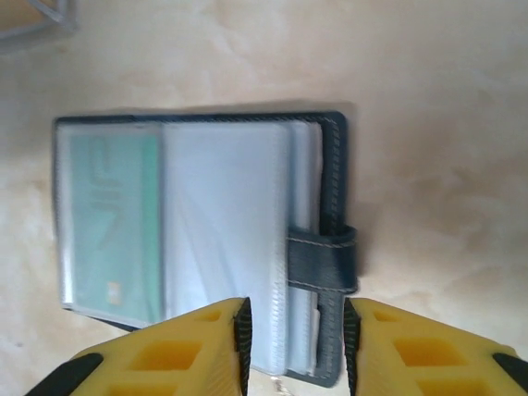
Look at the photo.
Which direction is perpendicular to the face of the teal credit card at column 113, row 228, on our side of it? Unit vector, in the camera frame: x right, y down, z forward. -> (-0.46, 0.10, -0.88)
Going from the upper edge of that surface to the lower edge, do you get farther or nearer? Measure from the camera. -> Farther
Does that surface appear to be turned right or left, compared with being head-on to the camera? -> Left
